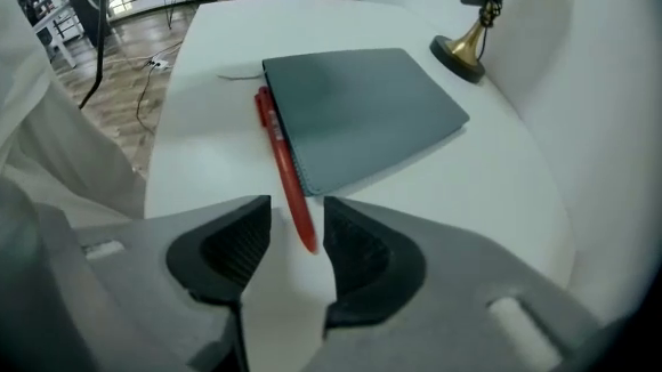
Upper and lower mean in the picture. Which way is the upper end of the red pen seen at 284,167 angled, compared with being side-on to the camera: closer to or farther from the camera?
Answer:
Farther
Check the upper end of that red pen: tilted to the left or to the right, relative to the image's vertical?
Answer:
Left
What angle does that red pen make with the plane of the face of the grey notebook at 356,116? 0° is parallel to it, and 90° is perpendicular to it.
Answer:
0°
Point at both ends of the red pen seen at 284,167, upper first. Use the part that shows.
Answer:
259,87 and 315,252
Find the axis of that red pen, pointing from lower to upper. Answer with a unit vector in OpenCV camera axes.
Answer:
(-0.40, -0.91, 0.11)
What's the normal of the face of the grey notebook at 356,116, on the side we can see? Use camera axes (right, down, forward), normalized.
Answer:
(0.24, -0.23, -0.94)
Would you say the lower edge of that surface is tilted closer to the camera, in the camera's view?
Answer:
Yes
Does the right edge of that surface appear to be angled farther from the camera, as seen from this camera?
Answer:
Yes
